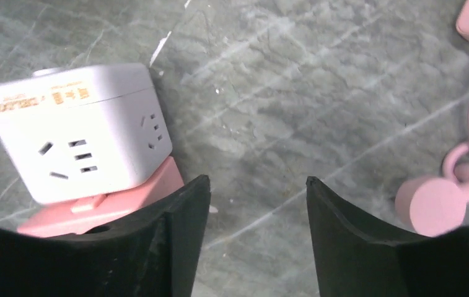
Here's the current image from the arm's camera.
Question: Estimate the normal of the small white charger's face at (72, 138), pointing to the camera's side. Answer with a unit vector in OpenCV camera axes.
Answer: (-0.05, 0.31, -0.95)

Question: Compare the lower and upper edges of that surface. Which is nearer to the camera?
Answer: upper

